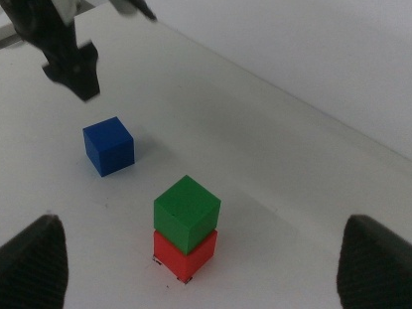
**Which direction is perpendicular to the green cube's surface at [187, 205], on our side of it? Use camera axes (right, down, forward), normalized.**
[0.11, -0.67, -0.74]

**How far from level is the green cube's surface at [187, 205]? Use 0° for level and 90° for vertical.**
2°

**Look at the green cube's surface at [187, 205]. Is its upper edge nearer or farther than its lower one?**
farther

